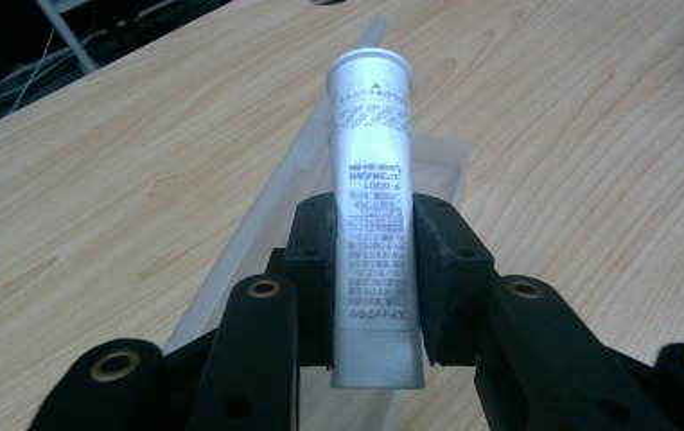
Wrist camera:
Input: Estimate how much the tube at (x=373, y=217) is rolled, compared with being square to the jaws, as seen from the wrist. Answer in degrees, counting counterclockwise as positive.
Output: 1
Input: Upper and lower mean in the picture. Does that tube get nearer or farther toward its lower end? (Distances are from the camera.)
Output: nearer
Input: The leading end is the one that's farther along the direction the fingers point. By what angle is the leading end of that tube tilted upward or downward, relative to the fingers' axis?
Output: 51 degrees up
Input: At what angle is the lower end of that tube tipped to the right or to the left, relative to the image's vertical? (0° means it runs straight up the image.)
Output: 3 degrees right
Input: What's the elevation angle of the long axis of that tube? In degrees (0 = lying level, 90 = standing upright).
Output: 16 degrees
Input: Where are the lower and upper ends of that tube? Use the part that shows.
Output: (x=381, y=388) and (x=365, y=48)
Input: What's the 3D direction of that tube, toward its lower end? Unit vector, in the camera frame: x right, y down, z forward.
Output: (0.01, 0.93, -0.36)
